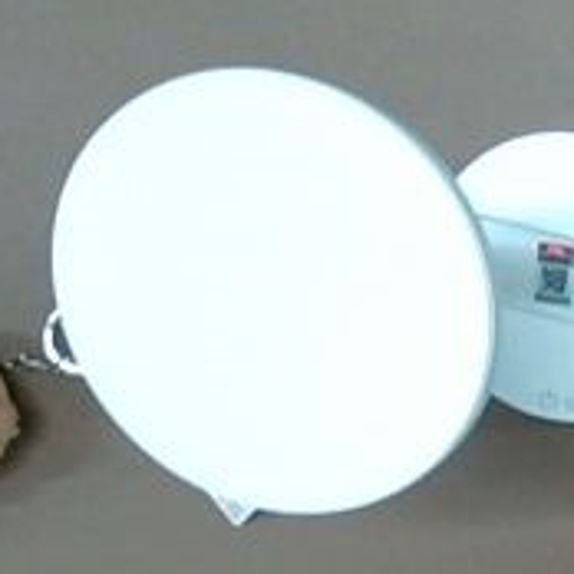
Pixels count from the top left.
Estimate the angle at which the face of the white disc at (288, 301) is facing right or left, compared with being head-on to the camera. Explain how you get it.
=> Normal (right, down, forward): (-0.44, 0.07, -0.89)
Result: 26° left
